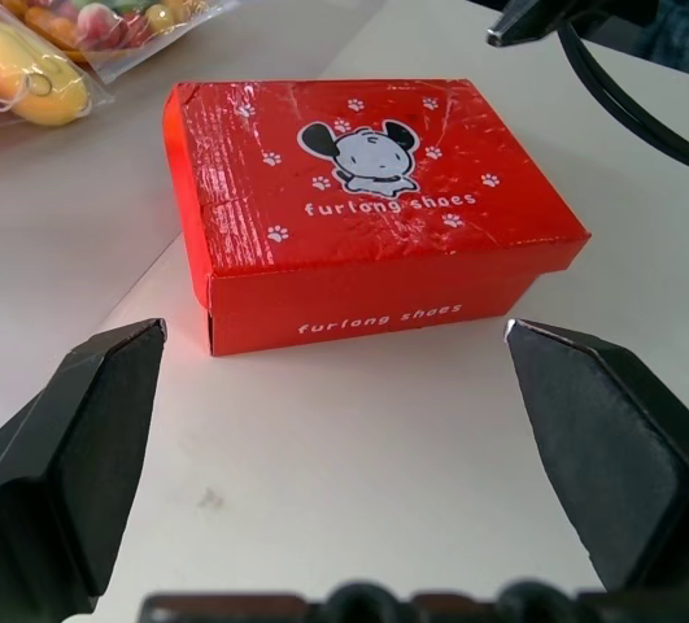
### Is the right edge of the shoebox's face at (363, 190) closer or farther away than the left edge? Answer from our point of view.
Farther away.

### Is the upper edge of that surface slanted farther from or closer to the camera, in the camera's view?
Farther.

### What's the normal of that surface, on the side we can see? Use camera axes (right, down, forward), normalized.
x=0.19, y=-0.57, z=-0.80

